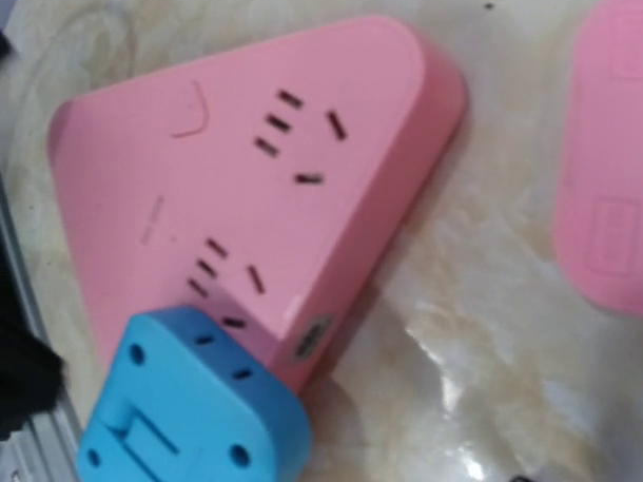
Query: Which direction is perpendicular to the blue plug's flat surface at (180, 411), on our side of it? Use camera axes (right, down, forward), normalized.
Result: [-0.47, 0.04, -0.88]
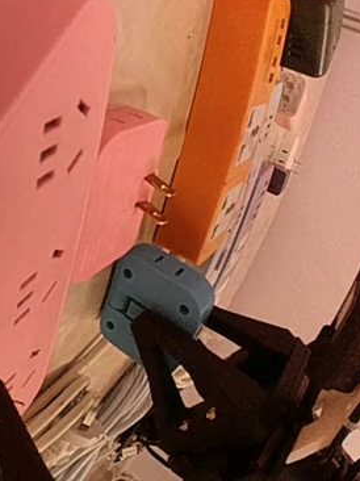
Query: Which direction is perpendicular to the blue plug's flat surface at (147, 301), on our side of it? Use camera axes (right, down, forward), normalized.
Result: [-0.48, 0.37, -0.80]
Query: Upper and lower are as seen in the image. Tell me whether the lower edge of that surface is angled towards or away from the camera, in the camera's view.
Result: away
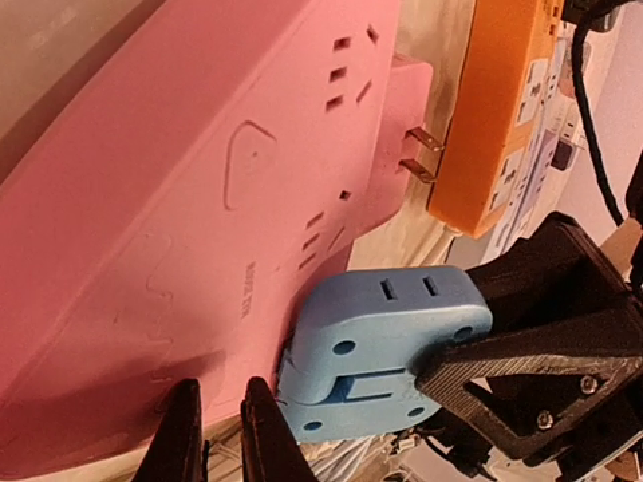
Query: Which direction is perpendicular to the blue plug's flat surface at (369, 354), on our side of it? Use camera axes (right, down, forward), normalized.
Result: [0.21, 0.60, -0.77]
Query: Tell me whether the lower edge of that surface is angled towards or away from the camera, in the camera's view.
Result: away
